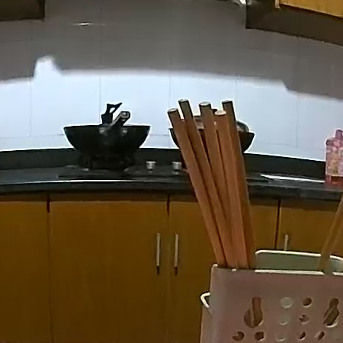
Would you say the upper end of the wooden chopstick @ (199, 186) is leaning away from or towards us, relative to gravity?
towards
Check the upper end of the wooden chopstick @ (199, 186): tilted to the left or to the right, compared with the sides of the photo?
left
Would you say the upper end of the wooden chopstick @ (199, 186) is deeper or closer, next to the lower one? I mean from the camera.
closer
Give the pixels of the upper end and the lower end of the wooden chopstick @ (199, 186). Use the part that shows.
(173, 108) and (223, 265)
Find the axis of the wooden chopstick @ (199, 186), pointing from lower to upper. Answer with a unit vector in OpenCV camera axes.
[-0.30, -0.89, -0.34]
